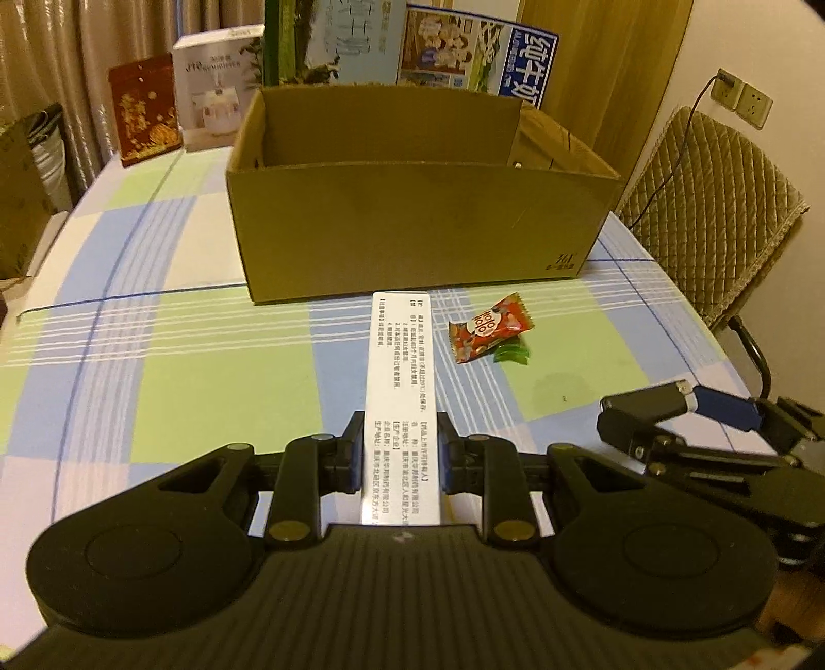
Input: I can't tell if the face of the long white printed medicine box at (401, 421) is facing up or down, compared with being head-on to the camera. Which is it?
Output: up
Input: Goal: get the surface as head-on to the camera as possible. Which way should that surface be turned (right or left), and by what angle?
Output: turn it 2° left
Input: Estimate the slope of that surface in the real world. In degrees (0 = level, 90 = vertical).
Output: 5°
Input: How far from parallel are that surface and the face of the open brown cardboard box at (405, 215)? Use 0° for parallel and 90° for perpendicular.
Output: 90°
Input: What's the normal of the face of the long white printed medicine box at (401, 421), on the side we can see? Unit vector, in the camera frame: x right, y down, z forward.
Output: [0.05, -0.59, -0.80]
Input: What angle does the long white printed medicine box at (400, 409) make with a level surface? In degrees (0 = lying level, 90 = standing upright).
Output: 2°
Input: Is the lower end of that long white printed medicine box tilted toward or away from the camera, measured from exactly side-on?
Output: toward the camera
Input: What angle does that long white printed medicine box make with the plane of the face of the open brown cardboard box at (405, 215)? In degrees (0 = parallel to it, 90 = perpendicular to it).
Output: 78°
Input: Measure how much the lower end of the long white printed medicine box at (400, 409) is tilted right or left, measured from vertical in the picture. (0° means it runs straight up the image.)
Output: 0°
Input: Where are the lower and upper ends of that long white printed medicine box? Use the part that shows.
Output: (400, 525) and (400, 292)
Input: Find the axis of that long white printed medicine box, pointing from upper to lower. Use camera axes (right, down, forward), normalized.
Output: [0.02, 0.81, -0.59]
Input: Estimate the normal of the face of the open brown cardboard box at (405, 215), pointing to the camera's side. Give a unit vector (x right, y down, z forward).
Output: [0.23, 0.79, -0.57]
